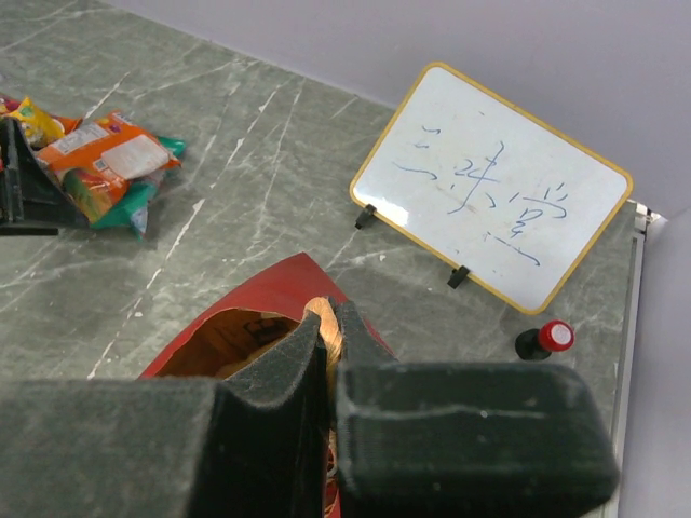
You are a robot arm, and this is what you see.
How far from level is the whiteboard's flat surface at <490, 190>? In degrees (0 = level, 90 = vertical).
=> 31°
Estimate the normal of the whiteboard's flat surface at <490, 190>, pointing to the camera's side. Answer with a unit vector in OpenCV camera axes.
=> x=-0.19, y=0.07, z=-0.98
